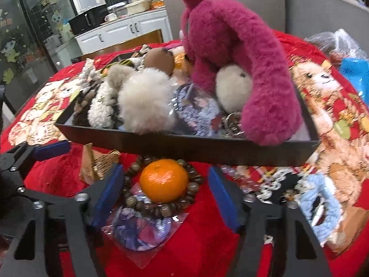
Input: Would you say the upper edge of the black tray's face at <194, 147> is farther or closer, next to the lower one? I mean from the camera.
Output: Closer
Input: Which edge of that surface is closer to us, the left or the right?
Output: Right
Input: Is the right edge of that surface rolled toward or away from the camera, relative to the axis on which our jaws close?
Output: Toward
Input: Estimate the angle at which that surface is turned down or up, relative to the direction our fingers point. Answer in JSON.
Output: {"direction": "down", "degrees": 35}
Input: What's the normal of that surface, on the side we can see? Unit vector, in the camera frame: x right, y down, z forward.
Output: (-0.20, 0.79, -0.58)
